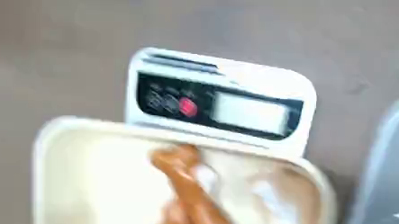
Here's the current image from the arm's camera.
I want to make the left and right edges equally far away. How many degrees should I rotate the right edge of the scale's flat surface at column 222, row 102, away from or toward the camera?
Turn it away from the camera by 15°.
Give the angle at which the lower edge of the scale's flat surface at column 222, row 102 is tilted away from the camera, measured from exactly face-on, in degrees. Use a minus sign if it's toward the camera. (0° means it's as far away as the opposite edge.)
-5
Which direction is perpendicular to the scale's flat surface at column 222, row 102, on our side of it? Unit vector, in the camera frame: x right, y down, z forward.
x=-0.32, y=-0.06, z=-0.95
